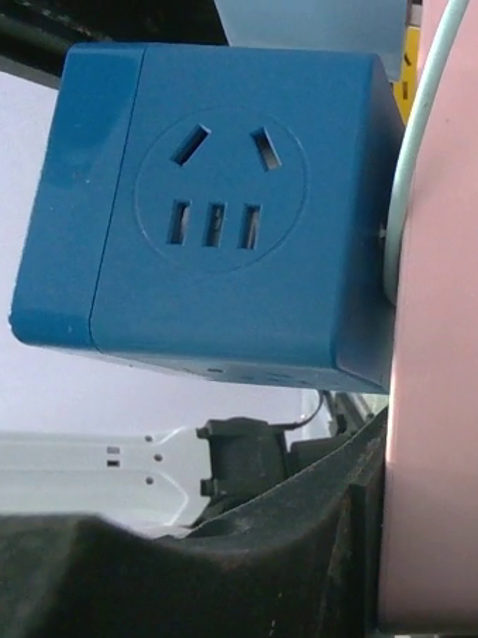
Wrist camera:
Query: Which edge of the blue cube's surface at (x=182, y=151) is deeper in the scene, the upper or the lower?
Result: upper
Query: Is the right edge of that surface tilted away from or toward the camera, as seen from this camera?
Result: toward
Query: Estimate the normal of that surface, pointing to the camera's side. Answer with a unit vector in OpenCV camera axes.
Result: [-0.43, -0.17, -0.89]
